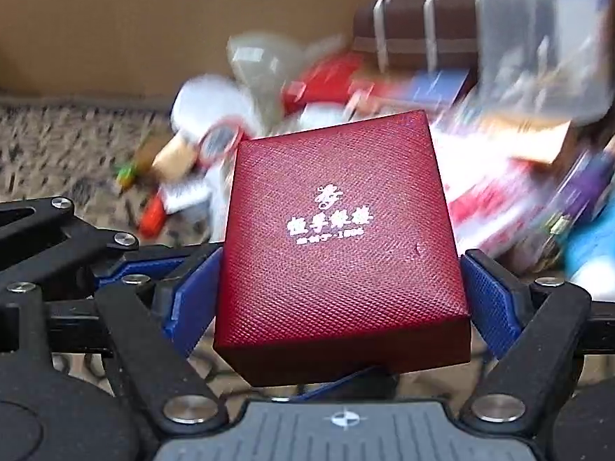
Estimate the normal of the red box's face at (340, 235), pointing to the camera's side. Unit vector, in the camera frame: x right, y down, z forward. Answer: [-0.23, -0.57, -0.79]
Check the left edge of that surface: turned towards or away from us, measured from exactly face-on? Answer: Away from us.
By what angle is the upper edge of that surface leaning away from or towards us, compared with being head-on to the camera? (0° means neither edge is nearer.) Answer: Away from us by 35 degrees.
